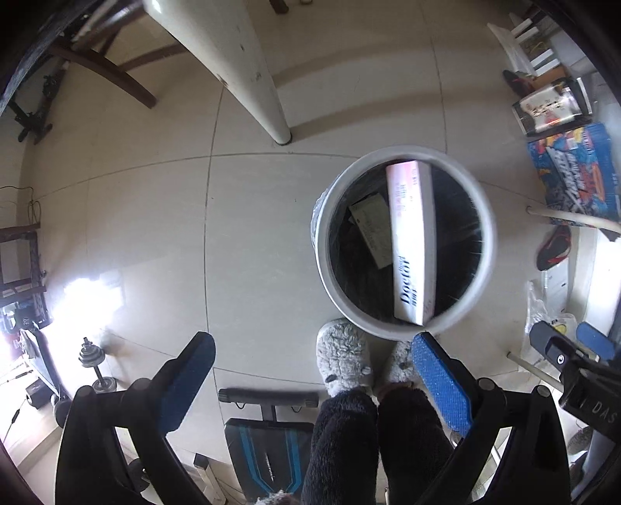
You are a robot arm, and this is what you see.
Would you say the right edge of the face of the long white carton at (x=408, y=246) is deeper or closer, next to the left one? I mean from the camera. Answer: Closer
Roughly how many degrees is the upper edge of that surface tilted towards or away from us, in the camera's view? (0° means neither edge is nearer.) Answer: Towards by 9°
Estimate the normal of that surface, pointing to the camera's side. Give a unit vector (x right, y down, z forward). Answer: (-0.69, 0.17, -0.70)
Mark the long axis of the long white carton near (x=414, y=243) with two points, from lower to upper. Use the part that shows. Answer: (x=413, y=325) and (x=406, y=161)
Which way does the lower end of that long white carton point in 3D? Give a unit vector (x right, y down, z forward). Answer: (0.10, 0.99, 0.13)
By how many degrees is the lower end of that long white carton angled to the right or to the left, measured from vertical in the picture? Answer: Right by 3°
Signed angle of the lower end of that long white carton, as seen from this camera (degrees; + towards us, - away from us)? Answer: -8
